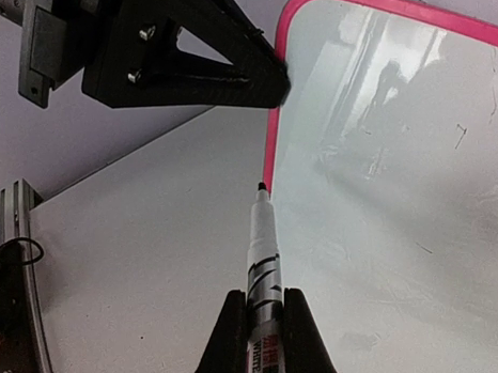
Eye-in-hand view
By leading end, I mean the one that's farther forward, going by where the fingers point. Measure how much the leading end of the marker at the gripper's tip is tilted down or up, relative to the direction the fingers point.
Down by 5°
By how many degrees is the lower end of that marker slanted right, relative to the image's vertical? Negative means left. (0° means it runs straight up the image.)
0
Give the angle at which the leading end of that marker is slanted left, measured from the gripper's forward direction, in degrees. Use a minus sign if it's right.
1
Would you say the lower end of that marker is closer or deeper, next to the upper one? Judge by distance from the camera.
Closer
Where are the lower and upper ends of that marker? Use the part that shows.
(265, 372) and (263, 183)
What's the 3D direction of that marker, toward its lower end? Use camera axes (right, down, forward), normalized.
x=-0.03, y=0.54, z=-0.84
